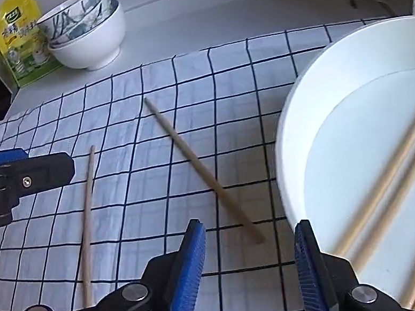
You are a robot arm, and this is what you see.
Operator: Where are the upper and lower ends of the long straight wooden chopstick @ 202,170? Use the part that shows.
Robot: 144,98 and 262,241
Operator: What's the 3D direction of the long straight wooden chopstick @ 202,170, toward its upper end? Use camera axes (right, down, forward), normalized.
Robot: x=-0.50, y=-0.57, z=0.65
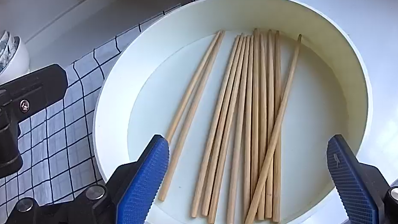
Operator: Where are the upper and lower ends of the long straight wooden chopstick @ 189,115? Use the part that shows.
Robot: 221,30 and 161,201
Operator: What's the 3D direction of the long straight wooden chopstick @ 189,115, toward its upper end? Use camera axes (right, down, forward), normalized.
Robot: x=0.31, y=-0.87, z=0.38
